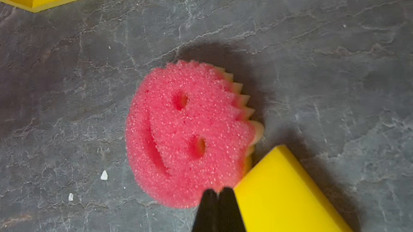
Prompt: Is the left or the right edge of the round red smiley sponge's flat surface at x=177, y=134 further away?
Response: left

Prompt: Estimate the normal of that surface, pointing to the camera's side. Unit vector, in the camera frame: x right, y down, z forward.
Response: (-0.46, -0.03, -0.89)

